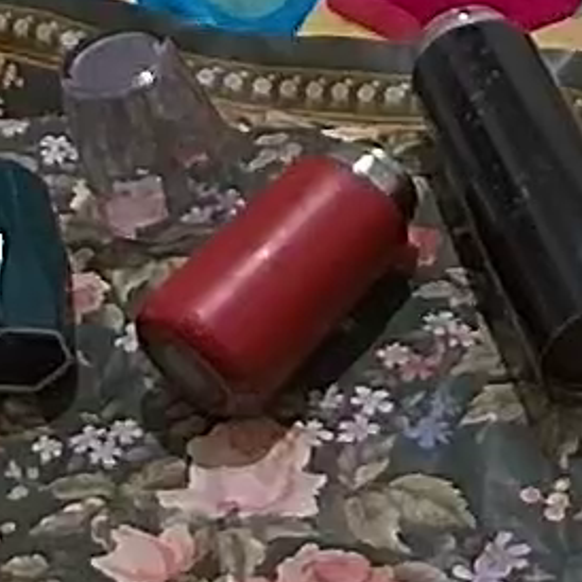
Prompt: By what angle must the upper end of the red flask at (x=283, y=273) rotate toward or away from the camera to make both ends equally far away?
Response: Turn it 26 degrees toward the camera.

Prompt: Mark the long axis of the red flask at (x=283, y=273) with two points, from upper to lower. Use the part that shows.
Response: (x=394, y=155) and (x=169, y=387)

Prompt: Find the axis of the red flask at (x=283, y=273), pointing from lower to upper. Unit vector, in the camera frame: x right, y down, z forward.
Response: (0.60, -0.68, 0.42)

